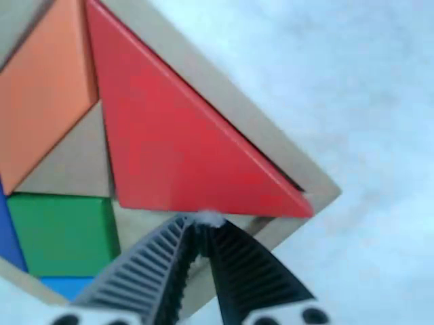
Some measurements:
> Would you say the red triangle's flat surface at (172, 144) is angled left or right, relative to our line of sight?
left
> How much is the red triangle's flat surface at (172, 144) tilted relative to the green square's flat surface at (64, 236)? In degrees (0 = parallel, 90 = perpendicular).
3 deg
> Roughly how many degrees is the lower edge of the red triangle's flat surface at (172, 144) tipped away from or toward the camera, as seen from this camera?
away by 21 deg
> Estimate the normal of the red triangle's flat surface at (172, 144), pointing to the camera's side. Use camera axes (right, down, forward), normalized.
[-0.11, 0.40, -0.91]
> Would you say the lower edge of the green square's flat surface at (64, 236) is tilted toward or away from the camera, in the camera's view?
away
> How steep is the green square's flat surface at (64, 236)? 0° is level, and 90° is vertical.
0 deg
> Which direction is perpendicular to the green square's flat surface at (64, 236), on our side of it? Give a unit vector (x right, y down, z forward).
[-0.07, 0.38, -0.92]
